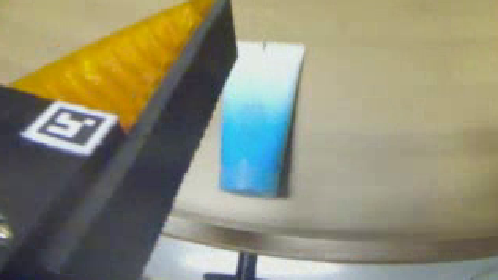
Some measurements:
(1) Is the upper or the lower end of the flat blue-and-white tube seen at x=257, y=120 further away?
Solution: upper
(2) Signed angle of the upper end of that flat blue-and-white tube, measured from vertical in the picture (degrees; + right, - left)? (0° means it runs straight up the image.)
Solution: 9
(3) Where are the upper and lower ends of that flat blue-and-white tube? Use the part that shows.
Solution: x=271, y=40 and x=246, y=196
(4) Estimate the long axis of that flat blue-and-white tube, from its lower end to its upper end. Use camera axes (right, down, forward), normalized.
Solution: x=0.15, y=-0.92, z=0.37
